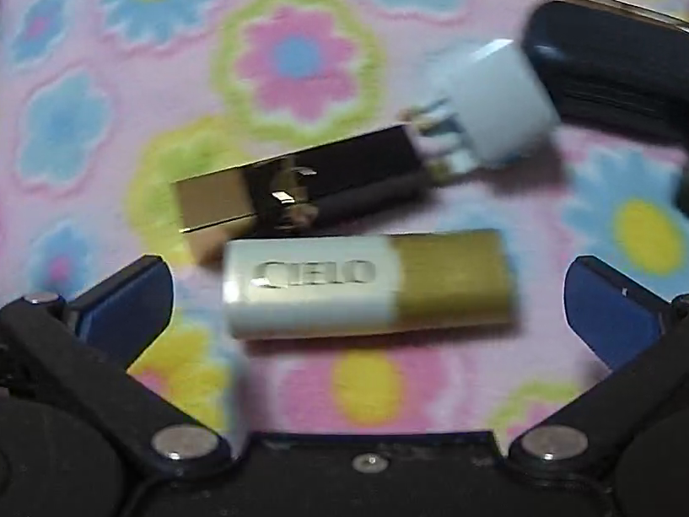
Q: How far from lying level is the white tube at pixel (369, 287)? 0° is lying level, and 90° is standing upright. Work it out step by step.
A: Ends: right (517, 275); left (222, 293)
Axis, left to right (right, down, forward): (1.00, -0.05, 0.02)
Up: (0.03, -0.44, -0.90)
Result: 2 deg
